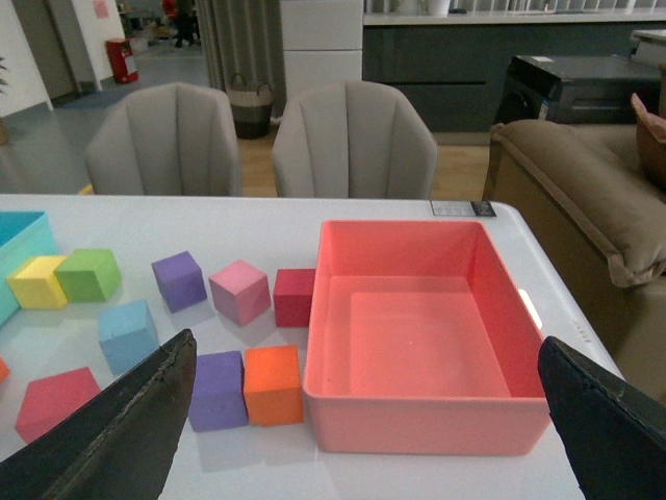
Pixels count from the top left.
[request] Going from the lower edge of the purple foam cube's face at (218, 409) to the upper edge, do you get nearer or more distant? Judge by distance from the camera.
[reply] Nearer
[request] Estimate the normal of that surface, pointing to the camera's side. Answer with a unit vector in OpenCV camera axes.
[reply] [0.18, 0.54, -0.82]
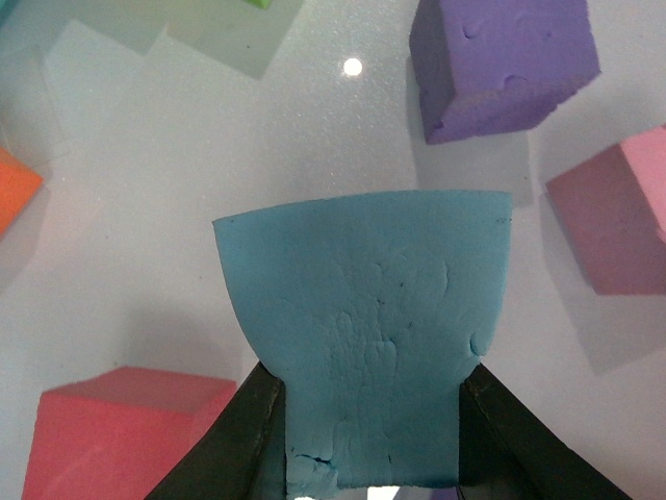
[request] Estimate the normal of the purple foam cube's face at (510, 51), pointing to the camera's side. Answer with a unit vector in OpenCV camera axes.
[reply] [-0.04, -0.04, -1.00]
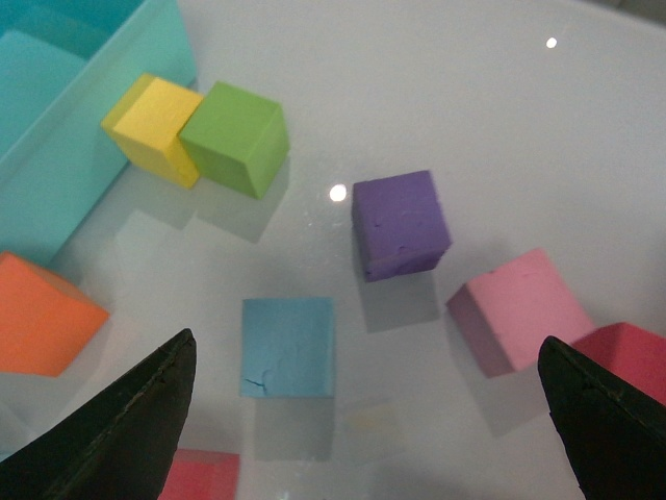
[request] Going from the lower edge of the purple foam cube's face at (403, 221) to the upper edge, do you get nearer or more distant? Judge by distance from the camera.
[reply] More distant
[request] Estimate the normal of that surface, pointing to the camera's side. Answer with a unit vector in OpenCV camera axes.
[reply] [-0.04, -0.30, -0.95]
